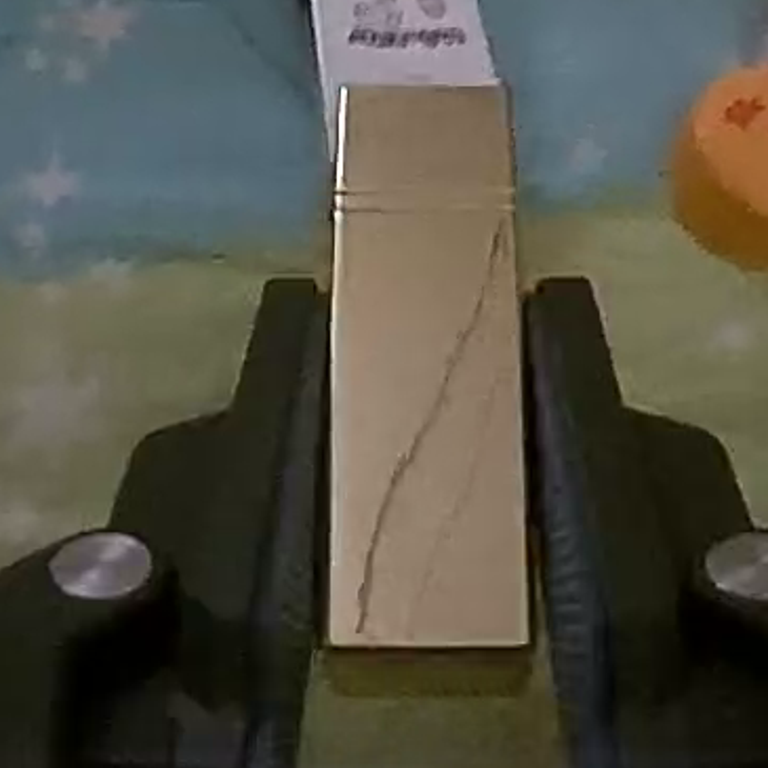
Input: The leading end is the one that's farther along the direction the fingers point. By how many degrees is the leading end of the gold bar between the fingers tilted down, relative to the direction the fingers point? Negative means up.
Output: -34
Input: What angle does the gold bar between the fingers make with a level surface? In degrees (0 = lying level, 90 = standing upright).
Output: 6°
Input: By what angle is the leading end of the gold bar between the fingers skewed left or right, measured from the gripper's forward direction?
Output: 0°
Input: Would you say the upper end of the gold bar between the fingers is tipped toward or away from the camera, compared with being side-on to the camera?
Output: Away
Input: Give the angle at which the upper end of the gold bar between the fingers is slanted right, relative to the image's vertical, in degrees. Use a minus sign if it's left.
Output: 0
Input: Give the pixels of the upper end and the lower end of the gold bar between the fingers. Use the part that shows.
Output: column 427, row 85 and column 432, row 651
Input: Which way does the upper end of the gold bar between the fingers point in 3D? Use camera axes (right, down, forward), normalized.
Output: [0.01, -0.92, 0.38]
